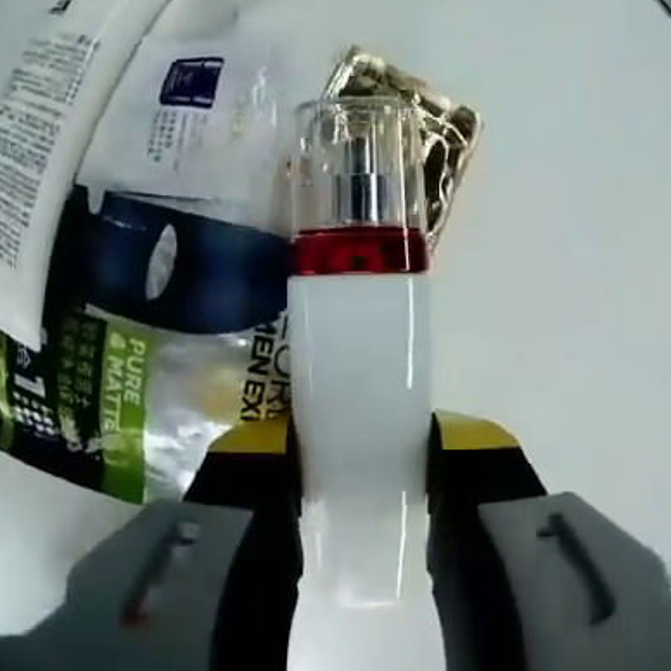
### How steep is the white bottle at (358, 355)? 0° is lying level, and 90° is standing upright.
6 degrees

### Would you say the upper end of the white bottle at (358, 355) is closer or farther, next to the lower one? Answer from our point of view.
Closer

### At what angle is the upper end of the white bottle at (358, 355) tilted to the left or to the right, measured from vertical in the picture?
Left by 3 degrees

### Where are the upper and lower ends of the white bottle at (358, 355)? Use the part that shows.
(348, 99) and (372, 604)

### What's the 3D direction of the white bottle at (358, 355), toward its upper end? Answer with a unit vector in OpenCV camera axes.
[-0.04, -0.99, -0.10]

